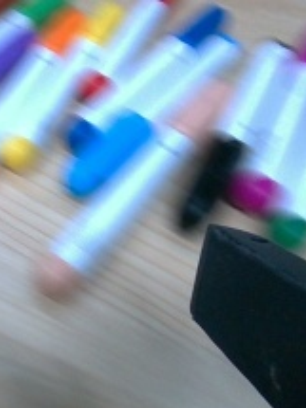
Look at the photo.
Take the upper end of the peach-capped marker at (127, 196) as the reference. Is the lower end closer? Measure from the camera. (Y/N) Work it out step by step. Ends: lower (42, 291); upper (226, 84)
Axis, upper to lower (right, down, forward): x=-0.48, y=0.61, z=-0.62
Result: Y
